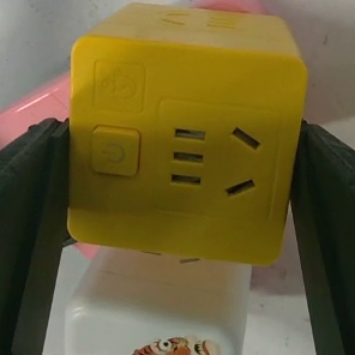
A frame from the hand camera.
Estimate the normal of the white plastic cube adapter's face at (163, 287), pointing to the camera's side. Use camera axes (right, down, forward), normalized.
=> (0.03, -0.81, -0.58)
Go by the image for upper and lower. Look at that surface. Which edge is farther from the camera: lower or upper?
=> Upper
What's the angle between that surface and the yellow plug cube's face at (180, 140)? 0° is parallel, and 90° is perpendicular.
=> 78°
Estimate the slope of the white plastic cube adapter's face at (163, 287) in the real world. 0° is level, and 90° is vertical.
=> 82°
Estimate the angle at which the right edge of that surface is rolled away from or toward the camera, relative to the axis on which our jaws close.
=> 2° away
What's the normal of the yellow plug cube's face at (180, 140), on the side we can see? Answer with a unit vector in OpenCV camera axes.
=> (-0.15, 0.38, -0.91)
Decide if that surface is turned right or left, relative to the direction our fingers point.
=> Left
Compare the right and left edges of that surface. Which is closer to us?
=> Right
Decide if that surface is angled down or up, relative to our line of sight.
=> Down
